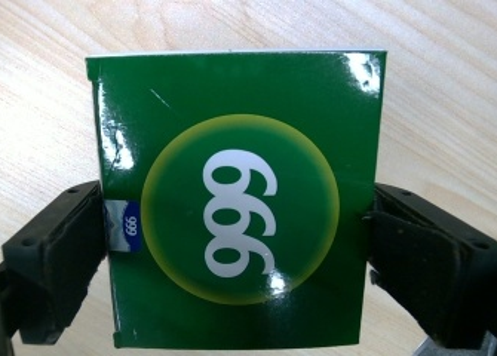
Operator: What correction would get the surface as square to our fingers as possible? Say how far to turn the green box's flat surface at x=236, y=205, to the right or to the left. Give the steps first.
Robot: Normal (right, down, forward): x=0.13, y=0.23, z=-0.96
Fingers: x=-0.13, y=-0.31, z=0.94
Result: 0 degrees
